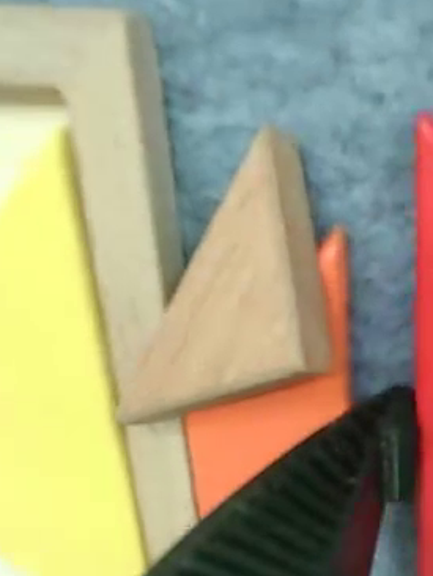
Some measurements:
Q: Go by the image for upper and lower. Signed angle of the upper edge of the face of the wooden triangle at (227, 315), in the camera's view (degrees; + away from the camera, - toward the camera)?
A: -3
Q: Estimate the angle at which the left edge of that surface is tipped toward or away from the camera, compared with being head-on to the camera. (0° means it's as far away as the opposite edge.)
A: 40° away from the camera
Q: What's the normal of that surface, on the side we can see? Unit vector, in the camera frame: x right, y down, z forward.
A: x=-0.65, y=0.00, z=-0.76
